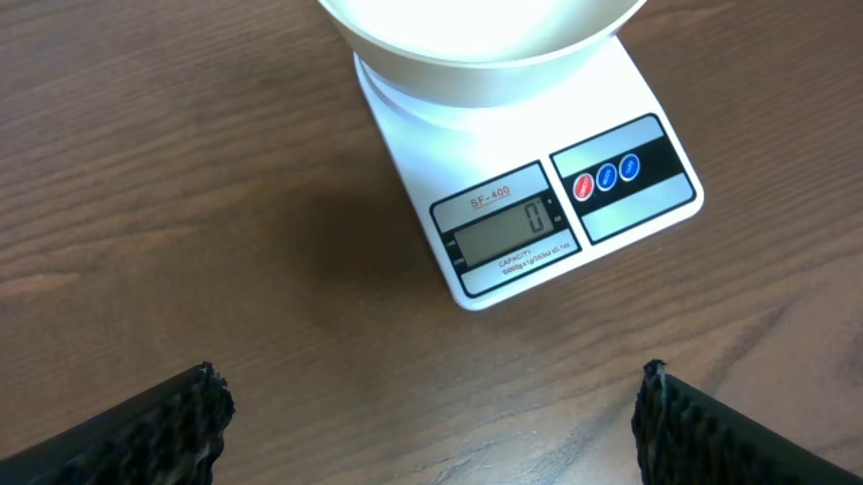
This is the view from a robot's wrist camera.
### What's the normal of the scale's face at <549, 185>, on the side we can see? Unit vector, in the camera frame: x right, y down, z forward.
x=0.00, y=-0.16, z=-0.99

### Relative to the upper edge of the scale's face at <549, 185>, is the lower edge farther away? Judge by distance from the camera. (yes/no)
No.

